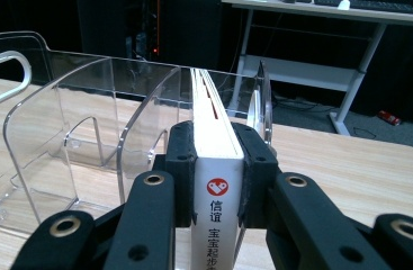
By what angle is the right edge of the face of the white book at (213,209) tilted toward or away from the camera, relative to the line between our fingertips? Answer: 0°.
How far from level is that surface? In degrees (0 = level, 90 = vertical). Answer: 77°.
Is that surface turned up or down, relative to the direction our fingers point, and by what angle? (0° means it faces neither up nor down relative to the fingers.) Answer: Down by 3°.
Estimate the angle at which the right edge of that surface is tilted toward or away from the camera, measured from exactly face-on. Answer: Away by 6°.
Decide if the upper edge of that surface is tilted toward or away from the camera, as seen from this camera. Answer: Toward.
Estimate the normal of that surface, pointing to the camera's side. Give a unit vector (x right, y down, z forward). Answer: x=0.06, y=0.35, z=-0.93
